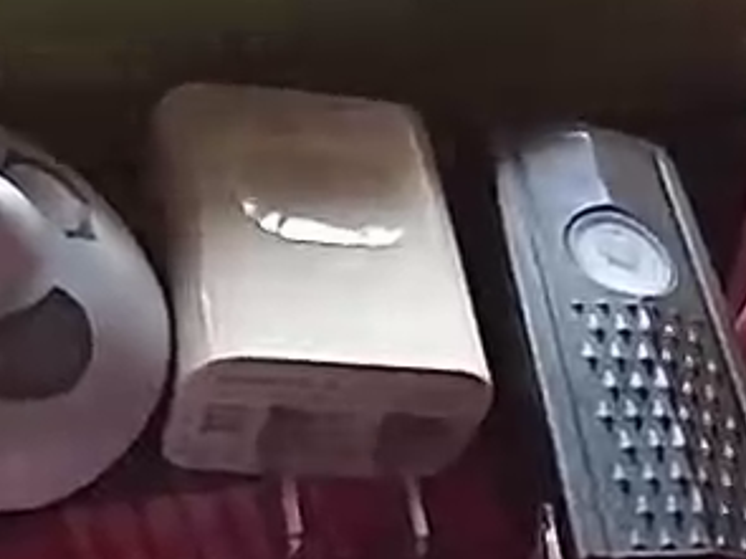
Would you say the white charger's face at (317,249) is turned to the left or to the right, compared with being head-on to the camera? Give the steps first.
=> Normal (right, down, forward): (0.28, -0.64, -0.72)
Result: right
